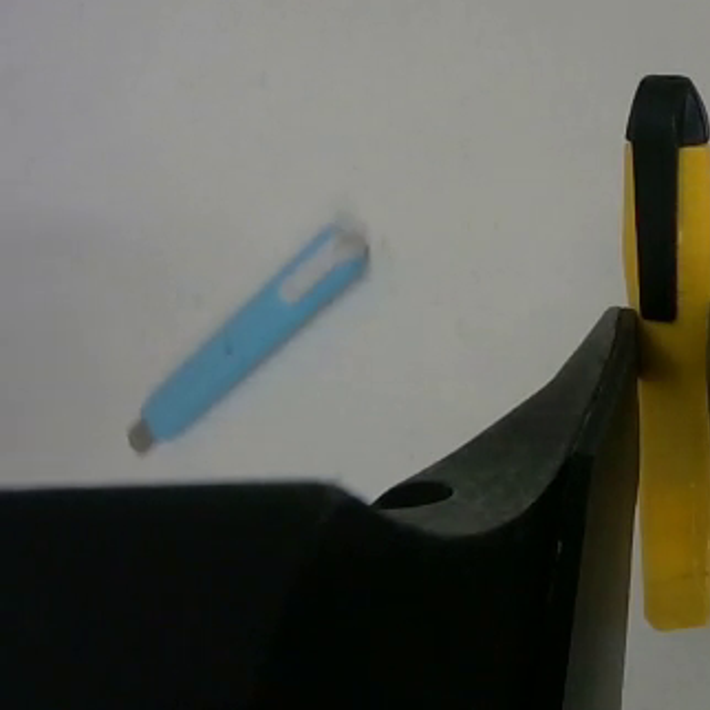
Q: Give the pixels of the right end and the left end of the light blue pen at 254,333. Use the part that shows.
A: 363,233 and 131,447
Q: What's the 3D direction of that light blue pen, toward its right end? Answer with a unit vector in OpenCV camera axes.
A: (0.57, -0.51, -0.65)
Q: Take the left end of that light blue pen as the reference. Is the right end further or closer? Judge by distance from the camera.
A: closer
